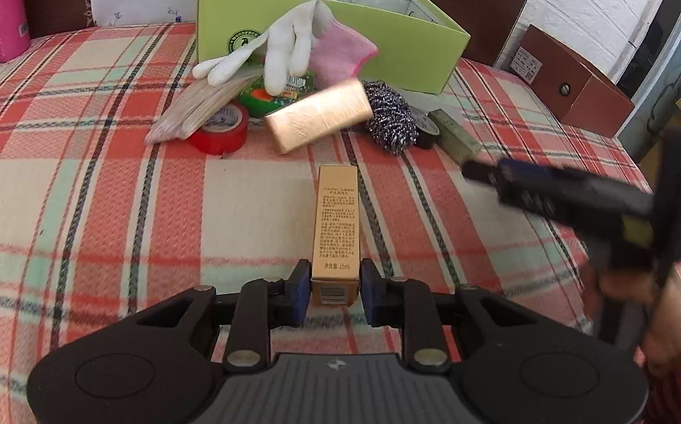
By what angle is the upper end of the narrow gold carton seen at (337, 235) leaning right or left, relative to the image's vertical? 3° right.
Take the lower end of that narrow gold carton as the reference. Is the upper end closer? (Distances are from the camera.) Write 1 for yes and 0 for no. 0
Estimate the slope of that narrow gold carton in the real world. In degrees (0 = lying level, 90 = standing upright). 0°.
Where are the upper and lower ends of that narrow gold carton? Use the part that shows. (341, 164) and (334, 306)
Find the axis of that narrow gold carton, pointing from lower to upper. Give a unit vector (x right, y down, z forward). (0.03, -0.82, 0.58)
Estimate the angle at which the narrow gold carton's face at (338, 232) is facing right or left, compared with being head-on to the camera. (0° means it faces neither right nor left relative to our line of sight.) 1° right.
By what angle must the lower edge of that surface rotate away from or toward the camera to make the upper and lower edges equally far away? Turn it 33° away from the camera.
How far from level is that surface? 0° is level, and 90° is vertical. 14°.
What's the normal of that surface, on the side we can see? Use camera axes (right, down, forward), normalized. (0.02, -0.59, -0.81)
